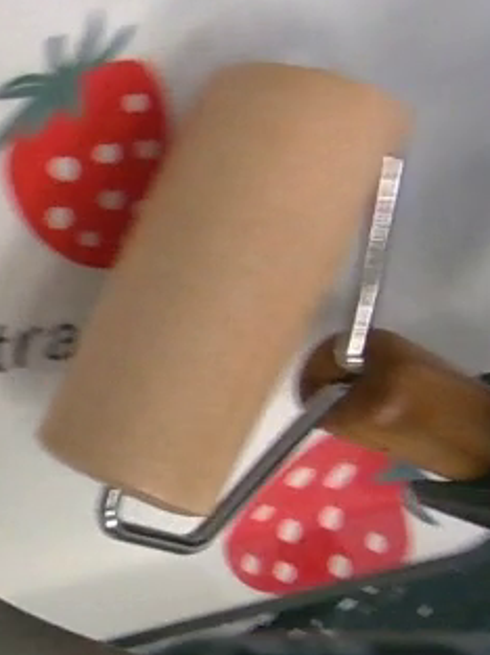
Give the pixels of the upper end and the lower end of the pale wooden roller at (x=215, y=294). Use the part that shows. (x=325, y=72) and (x=117, y=490)
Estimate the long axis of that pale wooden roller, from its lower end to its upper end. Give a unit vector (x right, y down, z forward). x=0.39, y=-0.92, z=0.08
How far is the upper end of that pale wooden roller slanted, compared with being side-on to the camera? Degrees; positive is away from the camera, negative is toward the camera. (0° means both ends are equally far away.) 6
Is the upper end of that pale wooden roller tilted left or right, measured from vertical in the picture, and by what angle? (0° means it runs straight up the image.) Right by 26 degrees.
